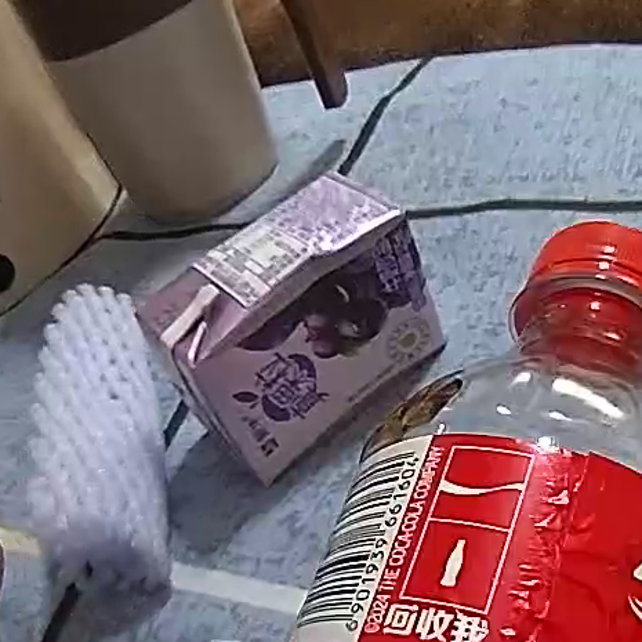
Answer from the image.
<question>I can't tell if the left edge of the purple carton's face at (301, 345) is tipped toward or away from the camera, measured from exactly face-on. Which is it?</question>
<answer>toward the camera</answer>
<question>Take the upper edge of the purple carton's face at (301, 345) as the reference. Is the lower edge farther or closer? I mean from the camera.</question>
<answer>farther</answer>
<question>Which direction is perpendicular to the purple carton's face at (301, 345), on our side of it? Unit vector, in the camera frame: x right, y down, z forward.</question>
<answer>x=0.54, y=0.36, z=-0.76</answer>
